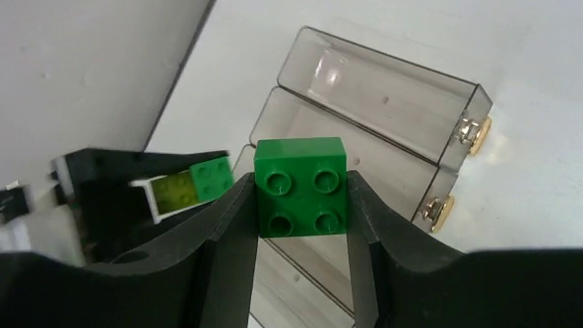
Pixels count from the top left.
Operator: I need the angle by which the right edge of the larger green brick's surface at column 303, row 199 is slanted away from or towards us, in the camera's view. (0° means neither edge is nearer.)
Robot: 0 deg
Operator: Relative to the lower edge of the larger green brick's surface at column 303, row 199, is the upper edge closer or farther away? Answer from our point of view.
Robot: closer
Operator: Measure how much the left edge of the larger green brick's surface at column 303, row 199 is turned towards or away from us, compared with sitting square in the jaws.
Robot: 2 deg towards us
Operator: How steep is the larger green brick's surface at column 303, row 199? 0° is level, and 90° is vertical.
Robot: 43 deg
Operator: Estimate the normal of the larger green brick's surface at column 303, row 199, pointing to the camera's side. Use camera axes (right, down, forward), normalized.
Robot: [-0.03, 0.29, -0.96]
